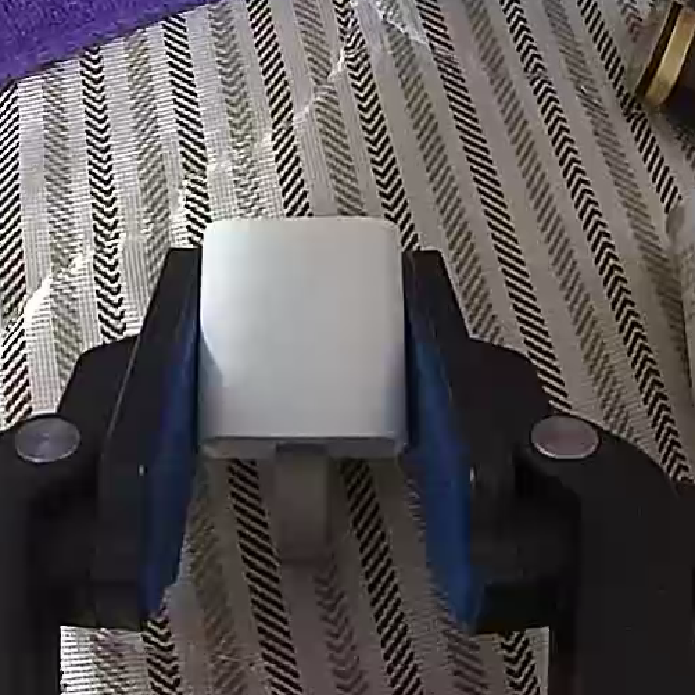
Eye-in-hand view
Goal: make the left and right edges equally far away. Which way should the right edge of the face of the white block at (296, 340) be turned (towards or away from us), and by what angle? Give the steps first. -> Normal (right, down, forward): x=0.06, y=-0.18, z=-0.98
Result: 0 degrees
